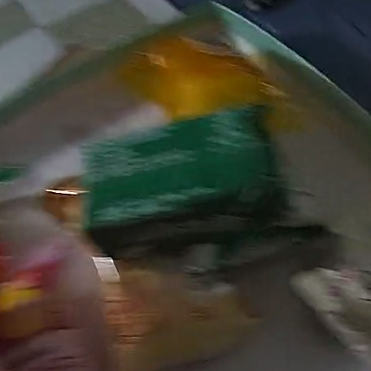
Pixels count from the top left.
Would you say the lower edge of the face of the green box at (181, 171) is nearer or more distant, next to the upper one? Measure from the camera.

Nearer.

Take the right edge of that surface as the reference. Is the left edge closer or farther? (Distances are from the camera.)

Farther.

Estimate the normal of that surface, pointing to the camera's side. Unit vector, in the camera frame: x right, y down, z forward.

[-0.26, -0.55, -0.79]

